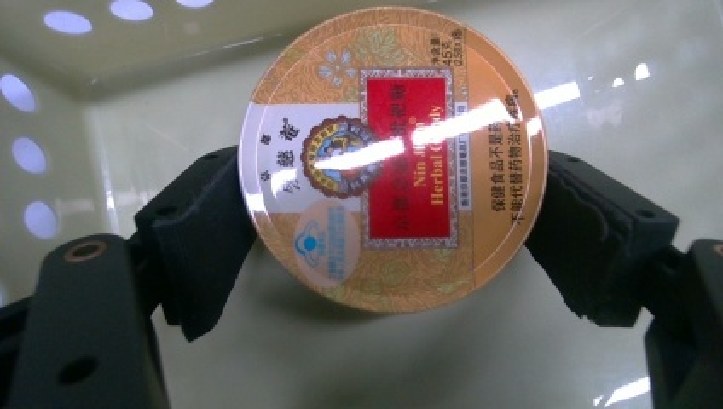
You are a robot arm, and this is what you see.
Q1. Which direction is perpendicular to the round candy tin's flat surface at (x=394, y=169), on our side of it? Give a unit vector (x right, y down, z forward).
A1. x=0.00, y=-0.03, z=-1.00

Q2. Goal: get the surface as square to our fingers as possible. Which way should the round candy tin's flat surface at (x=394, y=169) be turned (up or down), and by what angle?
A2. Turn it down by 19 degrees.

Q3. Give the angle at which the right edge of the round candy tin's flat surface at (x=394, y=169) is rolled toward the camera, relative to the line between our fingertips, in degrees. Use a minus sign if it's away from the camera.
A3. 0

